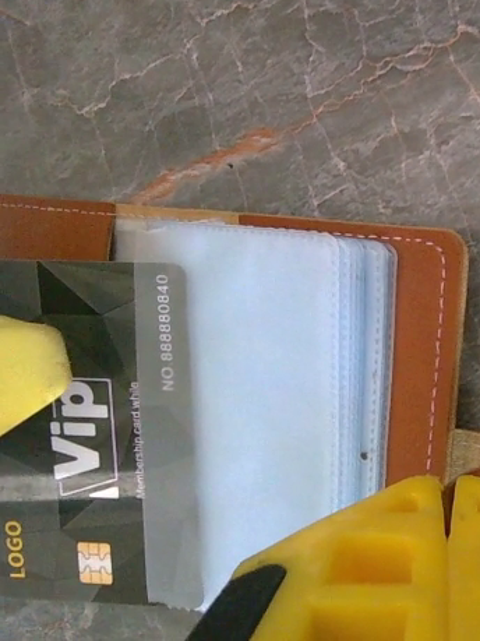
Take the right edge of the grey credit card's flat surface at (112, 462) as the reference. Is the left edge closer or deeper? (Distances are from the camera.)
Deeper
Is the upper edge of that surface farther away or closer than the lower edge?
Closer
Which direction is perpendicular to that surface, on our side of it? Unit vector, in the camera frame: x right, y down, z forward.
x=-0.35, y=0.16, z=-0.92
